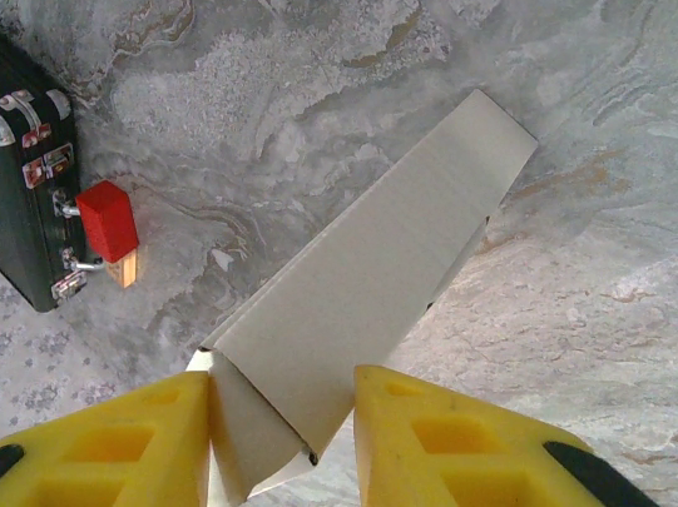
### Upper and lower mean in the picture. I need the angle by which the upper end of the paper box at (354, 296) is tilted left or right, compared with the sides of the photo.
39 deg right

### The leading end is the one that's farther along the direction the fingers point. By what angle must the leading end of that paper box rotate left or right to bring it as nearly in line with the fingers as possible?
turn it 40 deg left

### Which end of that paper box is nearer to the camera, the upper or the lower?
the lower end

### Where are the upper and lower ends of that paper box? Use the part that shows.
(505, 108) and (196, 490)

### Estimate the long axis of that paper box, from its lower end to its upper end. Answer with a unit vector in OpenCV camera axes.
x=0.54, y=-0.61, z=0.58

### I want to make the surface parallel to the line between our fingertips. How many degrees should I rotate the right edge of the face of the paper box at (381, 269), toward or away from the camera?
turn it 21 deg toward the camera

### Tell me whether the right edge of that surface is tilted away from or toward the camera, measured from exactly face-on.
away from the camera

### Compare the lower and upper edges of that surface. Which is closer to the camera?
the lower edge

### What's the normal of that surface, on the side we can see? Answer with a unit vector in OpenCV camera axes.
x=0.44, y=-0.39, z=-0.81

